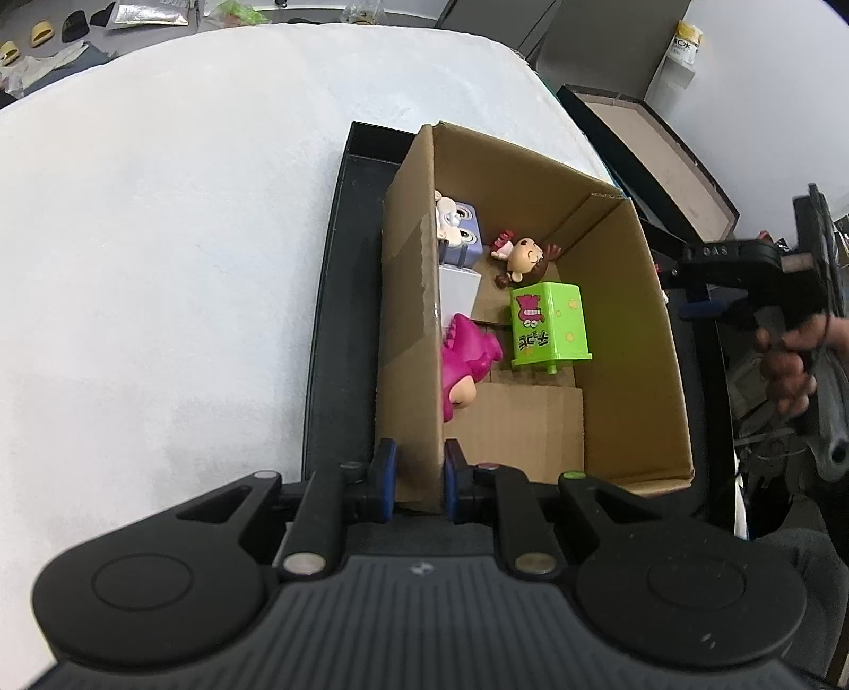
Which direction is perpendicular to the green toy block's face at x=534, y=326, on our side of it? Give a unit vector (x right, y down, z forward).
x=-0.72, y=-0.10, z=-0.68
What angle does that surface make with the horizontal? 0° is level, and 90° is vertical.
68 deg
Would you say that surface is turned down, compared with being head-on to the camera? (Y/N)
N
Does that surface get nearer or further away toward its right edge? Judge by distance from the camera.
Nearer
